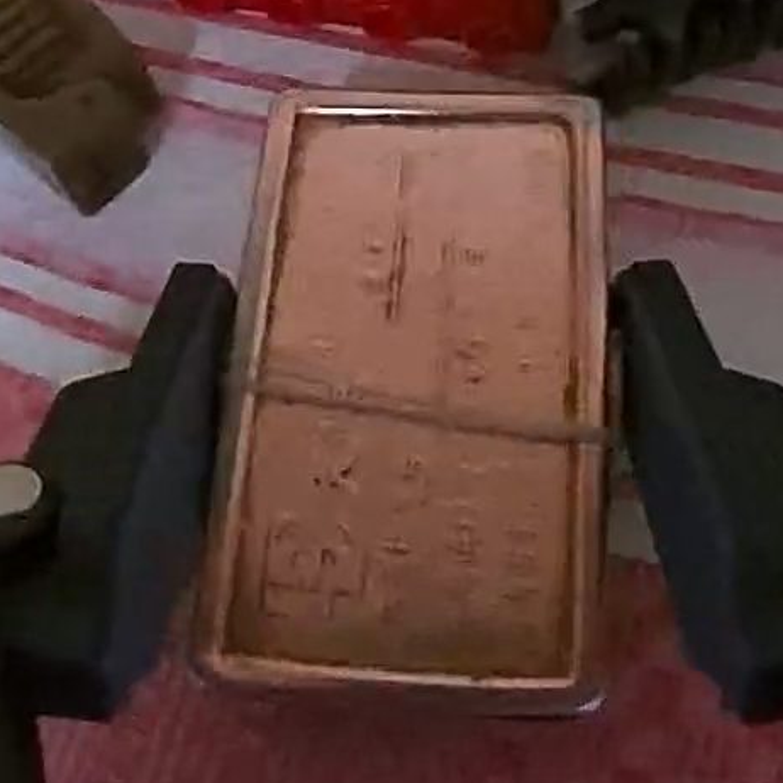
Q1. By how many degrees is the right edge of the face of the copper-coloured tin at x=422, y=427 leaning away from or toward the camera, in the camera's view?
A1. 3° toward

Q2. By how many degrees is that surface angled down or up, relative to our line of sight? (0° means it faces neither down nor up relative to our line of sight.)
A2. 16° up

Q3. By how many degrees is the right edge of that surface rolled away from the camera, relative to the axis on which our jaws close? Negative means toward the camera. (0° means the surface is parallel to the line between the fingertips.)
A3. -4

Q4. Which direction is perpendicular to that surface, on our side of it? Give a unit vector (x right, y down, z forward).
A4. (-0.08, -0.30, -0.95)

